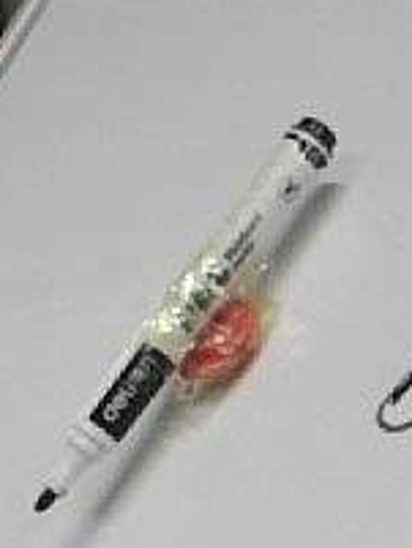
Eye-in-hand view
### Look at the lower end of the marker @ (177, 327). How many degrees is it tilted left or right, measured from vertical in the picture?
37 deg left.

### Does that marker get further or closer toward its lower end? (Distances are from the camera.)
Closer.

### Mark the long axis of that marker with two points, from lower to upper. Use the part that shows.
(39, 510) and (328, 127)

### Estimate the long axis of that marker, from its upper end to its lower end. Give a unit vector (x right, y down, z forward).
[-0.59, 0.77, -0.24]

